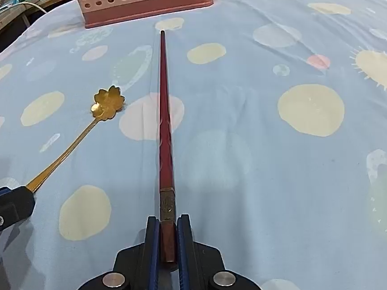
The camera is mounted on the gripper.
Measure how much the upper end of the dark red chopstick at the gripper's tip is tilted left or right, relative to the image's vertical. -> 2° left
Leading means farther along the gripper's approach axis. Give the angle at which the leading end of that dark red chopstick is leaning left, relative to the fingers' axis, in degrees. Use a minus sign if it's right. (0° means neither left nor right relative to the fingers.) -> 2
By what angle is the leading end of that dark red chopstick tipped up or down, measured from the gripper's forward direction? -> 32° up
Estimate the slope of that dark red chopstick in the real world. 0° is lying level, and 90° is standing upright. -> 1°
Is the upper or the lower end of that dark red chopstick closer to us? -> lower
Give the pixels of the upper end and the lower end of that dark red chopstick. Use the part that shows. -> column 162, row 30 and column 169, row 269
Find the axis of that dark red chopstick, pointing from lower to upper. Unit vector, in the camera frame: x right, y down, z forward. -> x=-0.09, y=-0.70, z=0.71
